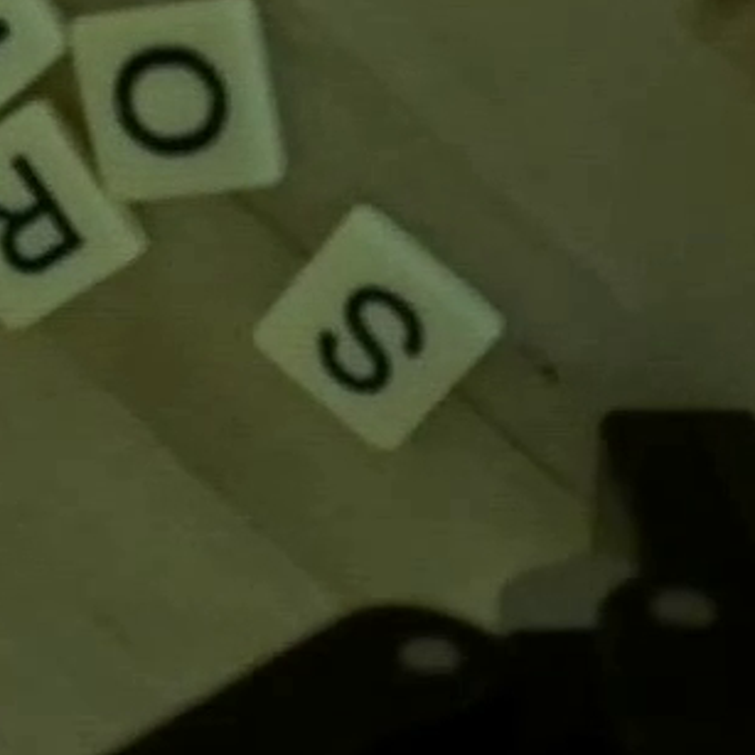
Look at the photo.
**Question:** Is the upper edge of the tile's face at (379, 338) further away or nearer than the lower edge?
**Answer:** Nearer

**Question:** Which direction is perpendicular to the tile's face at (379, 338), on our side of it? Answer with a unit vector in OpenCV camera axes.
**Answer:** x=-0.30, y=0.42, z=-0.86

